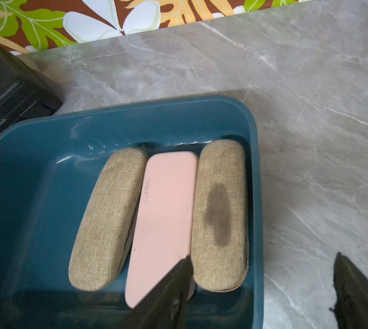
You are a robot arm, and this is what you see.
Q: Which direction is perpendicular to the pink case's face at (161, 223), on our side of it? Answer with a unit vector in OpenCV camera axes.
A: x=-0.44, y=-0.32, z=-0.84
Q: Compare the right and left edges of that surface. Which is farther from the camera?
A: the left edge
